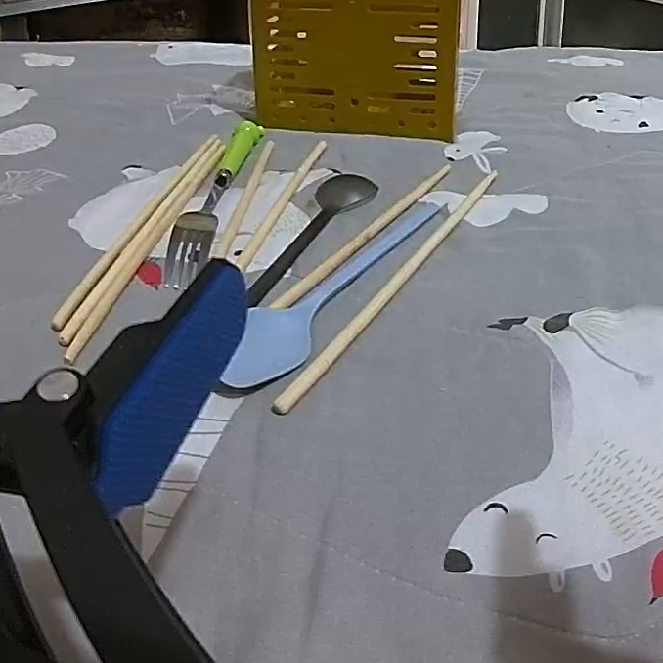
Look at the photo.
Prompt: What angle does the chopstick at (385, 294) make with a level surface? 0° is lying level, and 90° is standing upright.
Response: 1°

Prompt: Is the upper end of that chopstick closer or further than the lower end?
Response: Further

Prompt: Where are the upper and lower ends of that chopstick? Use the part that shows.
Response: (495, 173) and (275, 412)

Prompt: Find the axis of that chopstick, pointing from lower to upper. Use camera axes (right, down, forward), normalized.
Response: [0.55, -0.58, 0.60]

